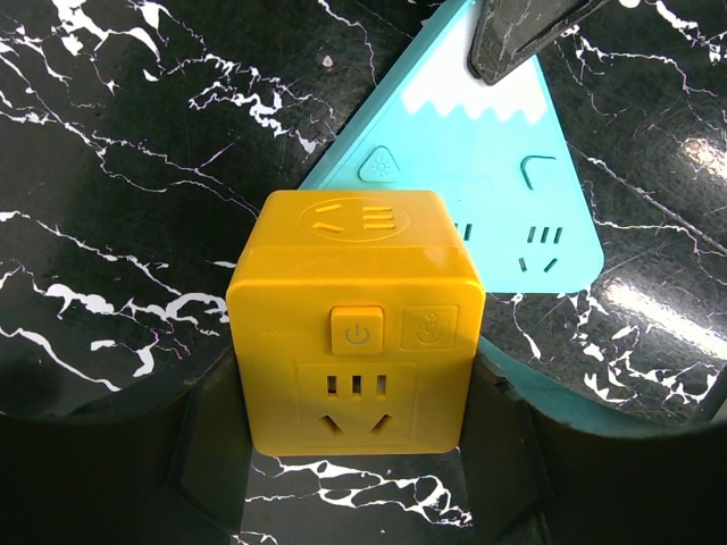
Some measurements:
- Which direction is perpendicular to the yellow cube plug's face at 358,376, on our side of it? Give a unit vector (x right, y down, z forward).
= [0.03, 0.48, -0.88]
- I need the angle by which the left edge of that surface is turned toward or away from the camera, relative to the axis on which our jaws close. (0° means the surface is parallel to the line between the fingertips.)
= toward by 2 degrees
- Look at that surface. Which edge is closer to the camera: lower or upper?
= upper
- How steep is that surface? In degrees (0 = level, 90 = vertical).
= 18 degrees
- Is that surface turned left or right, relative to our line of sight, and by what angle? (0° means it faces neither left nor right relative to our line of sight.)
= right by 1 degree
